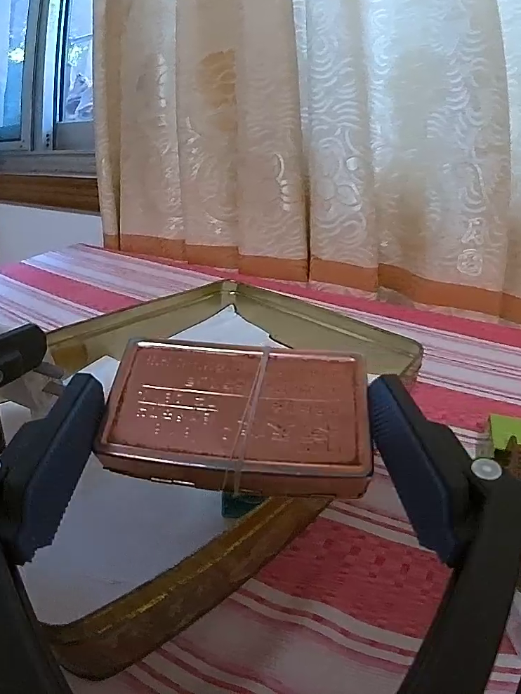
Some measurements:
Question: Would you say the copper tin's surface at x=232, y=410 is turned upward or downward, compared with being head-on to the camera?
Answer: upward

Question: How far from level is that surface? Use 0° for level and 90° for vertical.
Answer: 21 degrees

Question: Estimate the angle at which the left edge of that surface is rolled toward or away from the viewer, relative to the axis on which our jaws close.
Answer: away from the viewer by 2 degrees

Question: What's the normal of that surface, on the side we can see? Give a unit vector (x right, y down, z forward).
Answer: (0.02, -0.64, -0.76)

